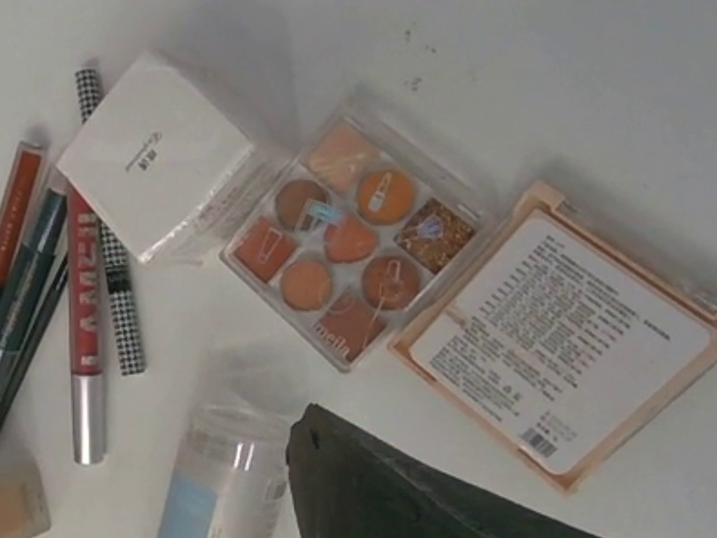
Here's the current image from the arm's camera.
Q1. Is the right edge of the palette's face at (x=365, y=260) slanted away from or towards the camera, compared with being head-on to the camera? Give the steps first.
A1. Normal (right, down, forward): x=-0.26, y=-0.01, z=-0.96
Result: towards the camera

